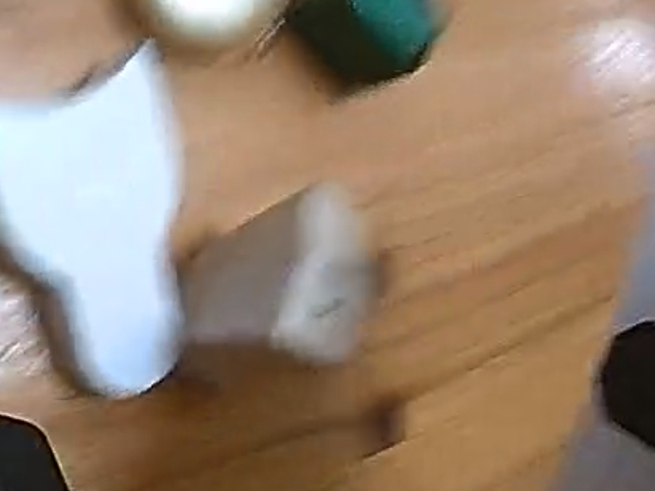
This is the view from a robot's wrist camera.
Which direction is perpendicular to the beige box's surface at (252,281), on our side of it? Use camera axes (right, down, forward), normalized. [-0.72, -0.44, -0.53]
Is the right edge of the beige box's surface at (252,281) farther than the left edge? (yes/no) No.
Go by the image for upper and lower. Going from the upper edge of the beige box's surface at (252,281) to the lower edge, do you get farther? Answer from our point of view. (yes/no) No.
